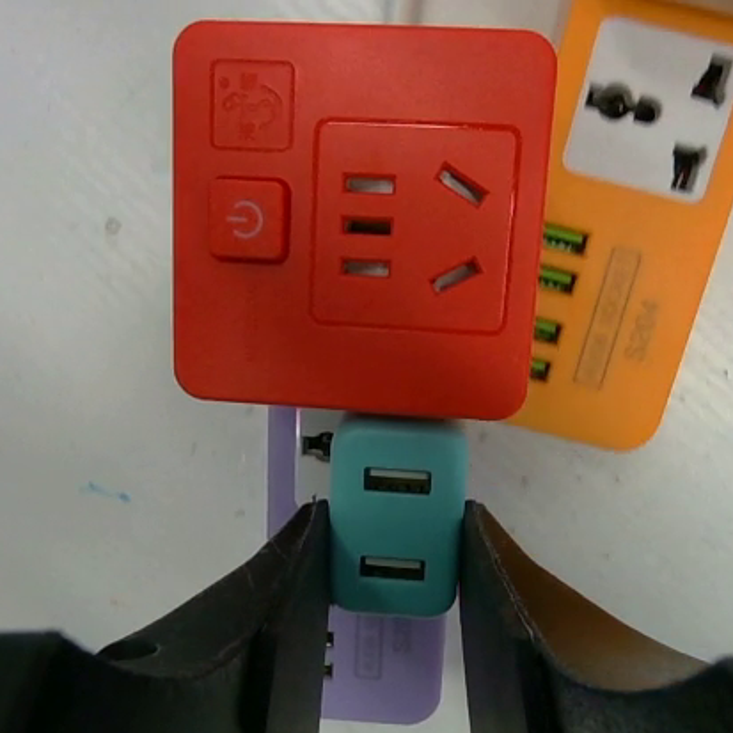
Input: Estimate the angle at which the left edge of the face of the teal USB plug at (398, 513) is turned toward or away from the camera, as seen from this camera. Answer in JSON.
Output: {"direction": "away", "degrees": 4}
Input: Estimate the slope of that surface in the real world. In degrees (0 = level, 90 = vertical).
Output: 2°
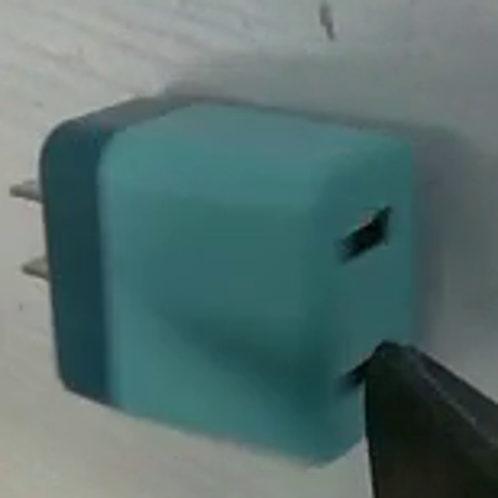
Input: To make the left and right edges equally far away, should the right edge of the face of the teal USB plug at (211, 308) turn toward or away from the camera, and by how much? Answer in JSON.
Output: {"turn": "away", "degrees": 30}
